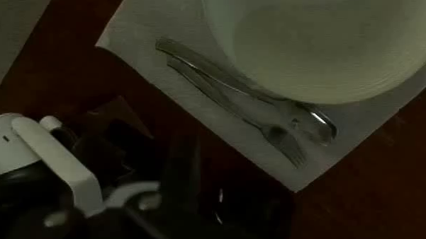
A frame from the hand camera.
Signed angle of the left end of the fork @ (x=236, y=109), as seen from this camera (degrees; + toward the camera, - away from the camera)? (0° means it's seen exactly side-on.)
8
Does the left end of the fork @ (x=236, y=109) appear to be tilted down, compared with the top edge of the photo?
no
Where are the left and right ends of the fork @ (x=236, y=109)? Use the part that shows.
(x=166, y=59) and (x=307, y=159)
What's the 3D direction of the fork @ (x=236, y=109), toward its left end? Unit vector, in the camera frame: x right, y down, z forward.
x=-0.81, y=-0.57, z=-0.10
